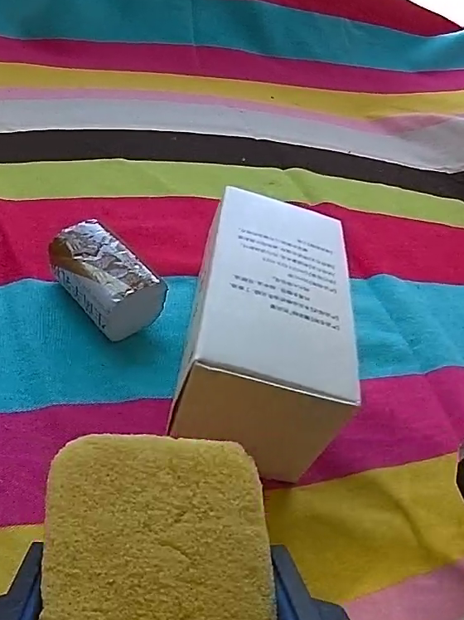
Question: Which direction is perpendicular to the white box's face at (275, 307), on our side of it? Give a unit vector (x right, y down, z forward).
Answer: x=0.27, y=-0.68, z=-0.68

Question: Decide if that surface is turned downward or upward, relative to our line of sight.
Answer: upward

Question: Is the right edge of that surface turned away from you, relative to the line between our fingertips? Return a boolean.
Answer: true

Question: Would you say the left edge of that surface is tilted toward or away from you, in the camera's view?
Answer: toward me

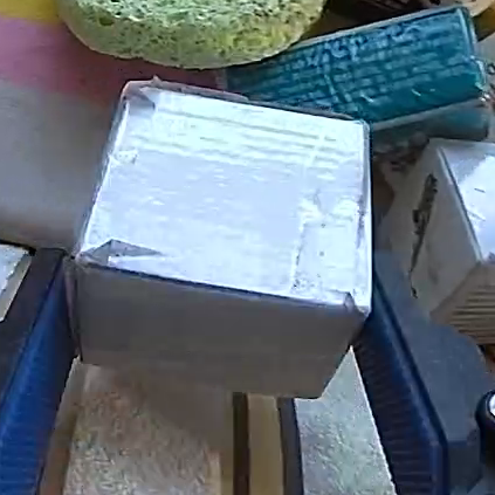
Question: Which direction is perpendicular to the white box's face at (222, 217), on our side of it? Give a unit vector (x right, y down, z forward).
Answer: x=0.12, y=-0.50, z=-0.86

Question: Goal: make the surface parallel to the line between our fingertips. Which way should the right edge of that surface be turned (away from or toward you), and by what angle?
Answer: turn it 4° toward me

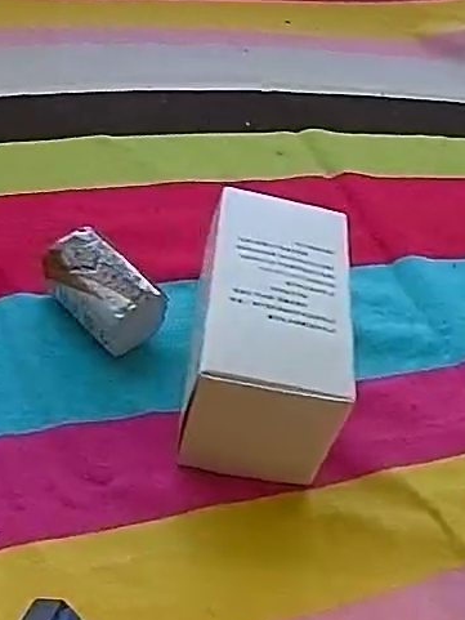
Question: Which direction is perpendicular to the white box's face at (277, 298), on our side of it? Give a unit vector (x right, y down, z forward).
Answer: x=0.21, y=-0.67, z=-0.71

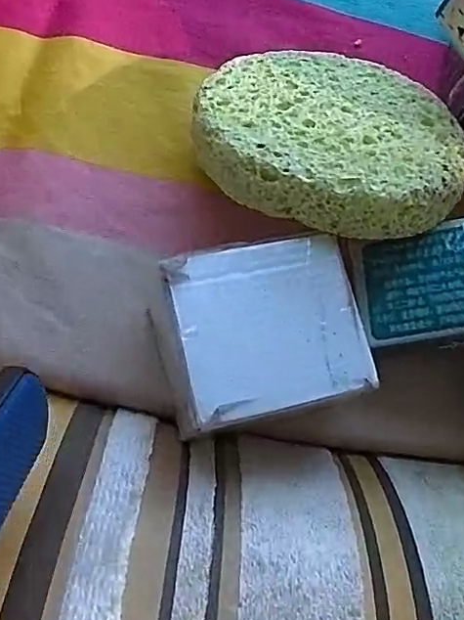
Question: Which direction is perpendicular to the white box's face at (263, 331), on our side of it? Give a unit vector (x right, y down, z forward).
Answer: x=0.12, y=-0.26, z=-0.96

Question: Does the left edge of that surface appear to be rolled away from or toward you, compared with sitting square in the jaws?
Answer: toward me

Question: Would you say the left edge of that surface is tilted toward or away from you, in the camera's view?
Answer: toward me

